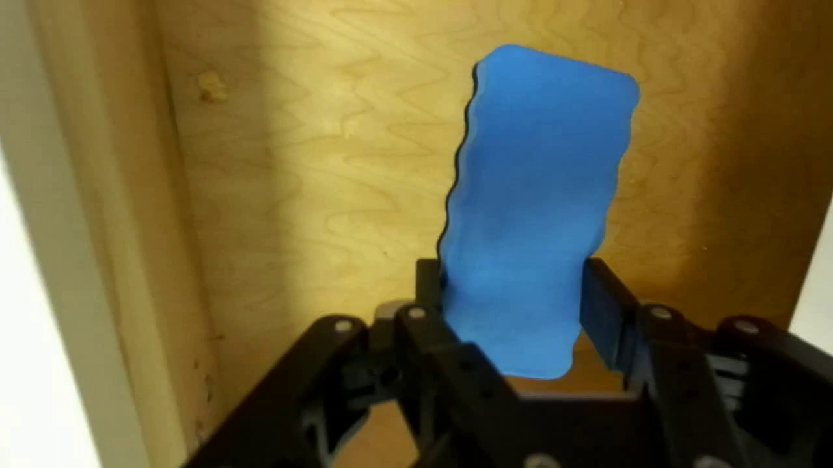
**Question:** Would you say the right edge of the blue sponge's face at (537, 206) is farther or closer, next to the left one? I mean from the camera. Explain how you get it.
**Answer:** Normal (right, down, forward): x=0.11, y=0.15, z=-0.98
Result: Farther.

